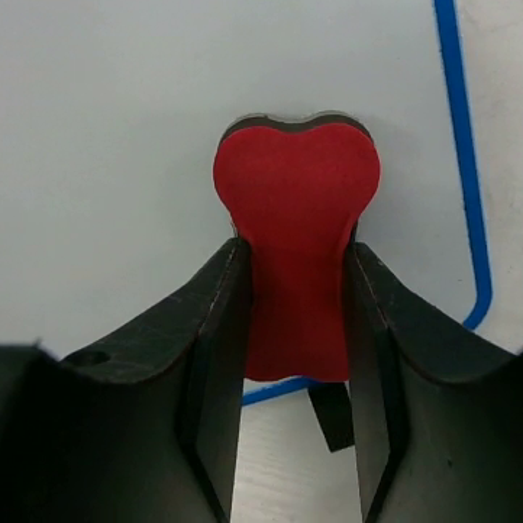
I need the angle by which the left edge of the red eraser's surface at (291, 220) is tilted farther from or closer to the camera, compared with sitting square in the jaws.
closer by 3°
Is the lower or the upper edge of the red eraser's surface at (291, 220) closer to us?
upper
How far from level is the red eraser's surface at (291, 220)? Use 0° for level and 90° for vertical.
30°
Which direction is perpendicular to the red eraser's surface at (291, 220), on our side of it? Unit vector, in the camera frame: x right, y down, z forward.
(-0.01, 0.44, -0.90)
